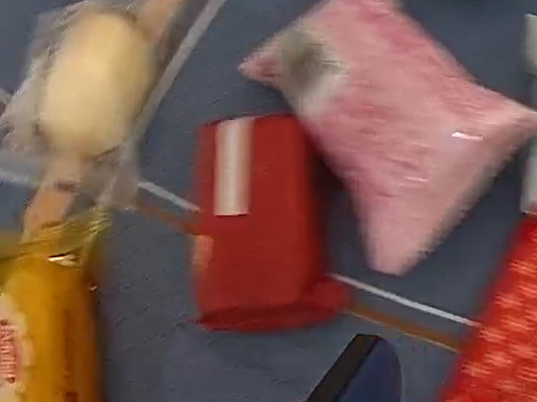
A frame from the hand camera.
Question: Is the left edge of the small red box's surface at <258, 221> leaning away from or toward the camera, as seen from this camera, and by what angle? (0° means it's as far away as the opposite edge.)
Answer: away by 28 deg

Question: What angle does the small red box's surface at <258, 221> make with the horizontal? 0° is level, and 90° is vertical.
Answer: 3 deg

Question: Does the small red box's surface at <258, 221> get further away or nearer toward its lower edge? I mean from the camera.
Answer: nearer

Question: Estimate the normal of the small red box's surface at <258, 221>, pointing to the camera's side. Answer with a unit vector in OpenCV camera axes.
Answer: x=-0.43, y=-0.28, z=-0.86

